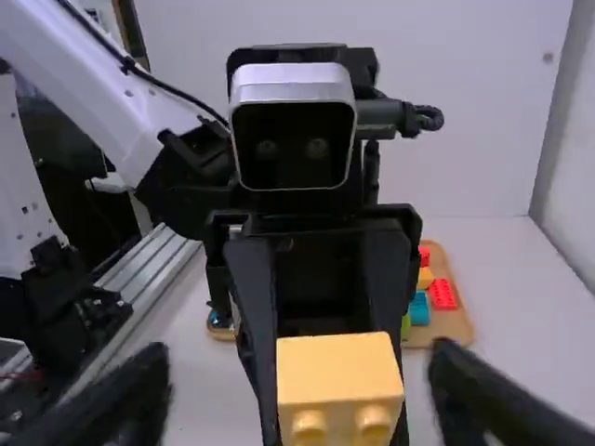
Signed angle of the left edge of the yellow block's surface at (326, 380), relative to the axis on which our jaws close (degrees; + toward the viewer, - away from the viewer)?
-3

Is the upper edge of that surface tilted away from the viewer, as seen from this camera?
yes

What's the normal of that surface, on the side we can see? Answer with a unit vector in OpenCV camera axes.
x=-0.07, y=-0.86, z=-0.50

